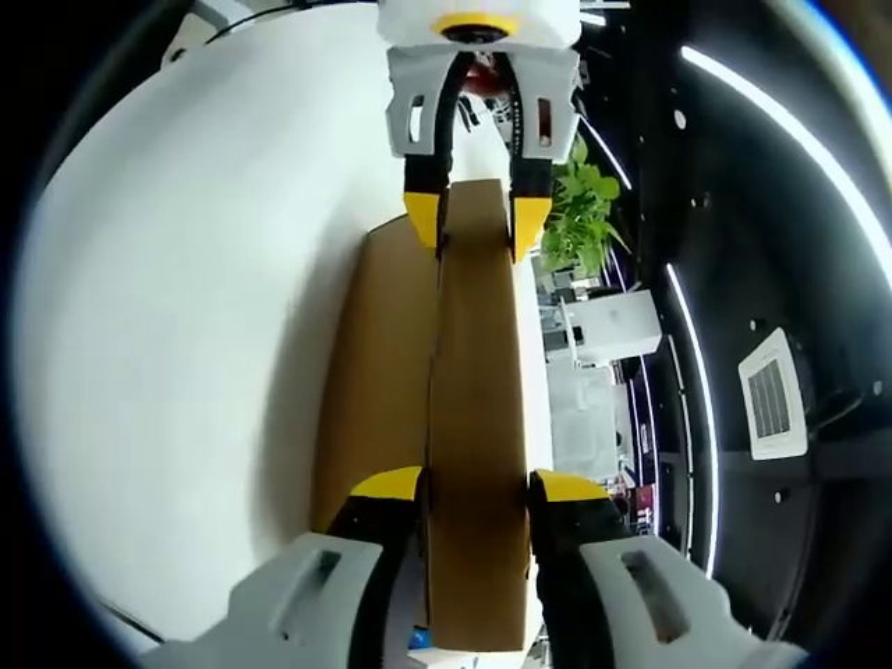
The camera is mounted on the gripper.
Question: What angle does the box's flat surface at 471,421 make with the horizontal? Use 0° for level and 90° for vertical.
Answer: 70°

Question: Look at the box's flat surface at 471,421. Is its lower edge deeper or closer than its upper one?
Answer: Closer

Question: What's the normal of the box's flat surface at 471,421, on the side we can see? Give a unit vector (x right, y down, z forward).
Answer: (-0.18, -0.49, -0.85)

